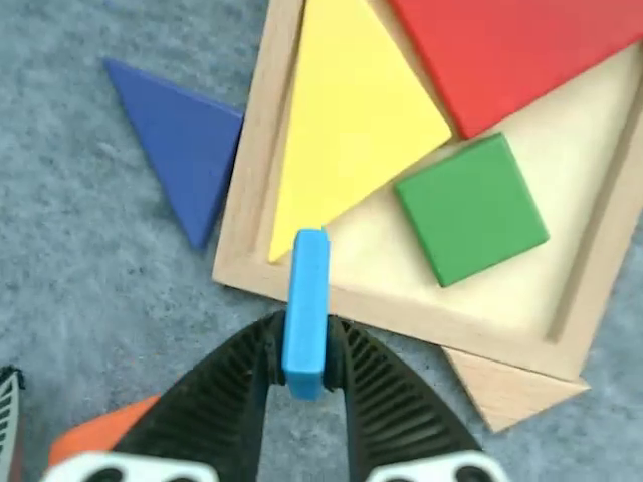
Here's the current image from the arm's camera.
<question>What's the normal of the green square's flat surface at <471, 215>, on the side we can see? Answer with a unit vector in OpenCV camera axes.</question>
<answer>x=-0.13, y=0.16, z=-0.98</answer>
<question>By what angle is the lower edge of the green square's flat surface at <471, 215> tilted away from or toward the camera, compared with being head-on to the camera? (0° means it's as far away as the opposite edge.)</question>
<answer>6° away</answer>
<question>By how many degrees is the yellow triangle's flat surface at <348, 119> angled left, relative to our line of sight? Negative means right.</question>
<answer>5</answer>
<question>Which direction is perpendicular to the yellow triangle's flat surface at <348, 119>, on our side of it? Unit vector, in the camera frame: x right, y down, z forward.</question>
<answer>x=-0.15, y=0.15, z=-0.98</answer>
